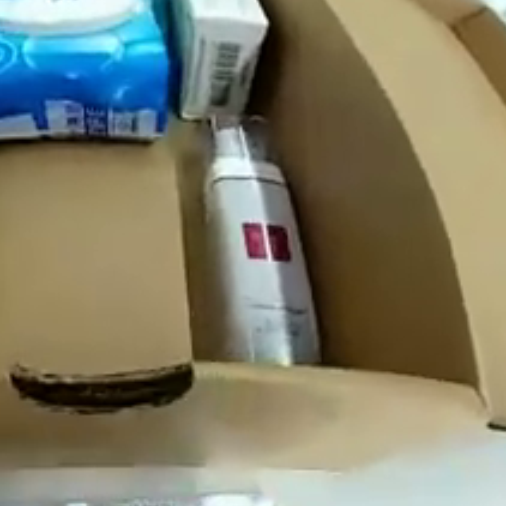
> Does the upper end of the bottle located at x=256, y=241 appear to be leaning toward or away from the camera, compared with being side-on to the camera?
Away
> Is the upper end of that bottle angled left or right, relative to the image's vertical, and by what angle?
13° left
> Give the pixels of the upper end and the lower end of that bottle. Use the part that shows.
x=224, y=121 and x=278, y=366
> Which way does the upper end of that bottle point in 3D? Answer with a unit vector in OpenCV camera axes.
[-0.13, -0.82, 0.56]
